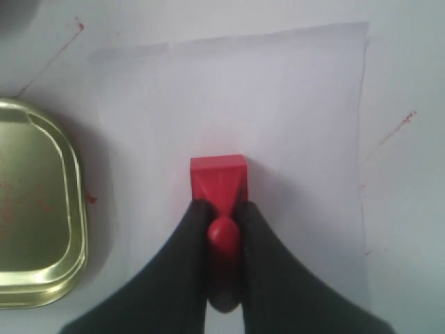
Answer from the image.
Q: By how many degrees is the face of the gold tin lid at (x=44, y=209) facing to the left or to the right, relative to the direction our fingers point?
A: to the right by 5°
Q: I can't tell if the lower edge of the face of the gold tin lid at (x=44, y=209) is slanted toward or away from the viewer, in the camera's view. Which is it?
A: away from the viewer
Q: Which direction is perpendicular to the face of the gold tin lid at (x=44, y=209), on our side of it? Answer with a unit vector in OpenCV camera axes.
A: (0.11, 0.30, -0.95)
